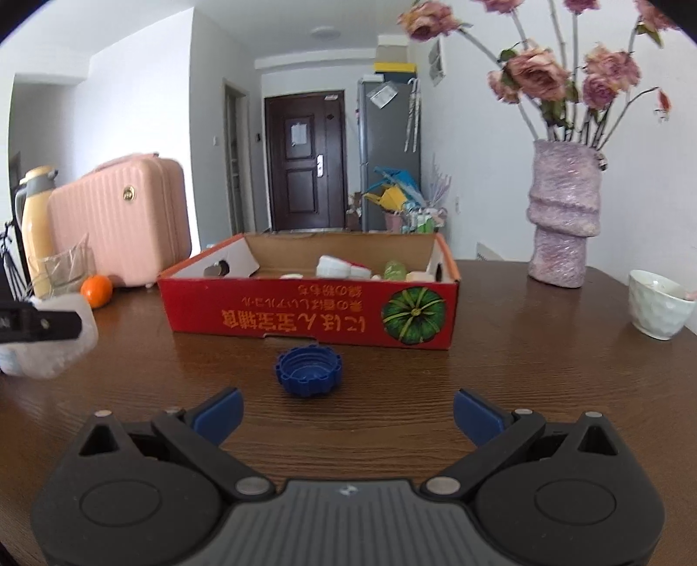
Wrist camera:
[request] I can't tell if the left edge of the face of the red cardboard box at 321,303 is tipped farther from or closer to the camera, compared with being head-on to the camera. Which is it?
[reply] farther
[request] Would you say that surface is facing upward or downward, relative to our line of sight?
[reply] down
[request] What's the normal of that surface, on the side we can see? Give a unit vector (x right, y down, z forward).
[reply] x=-0.17, y=0.39, z=-0.90
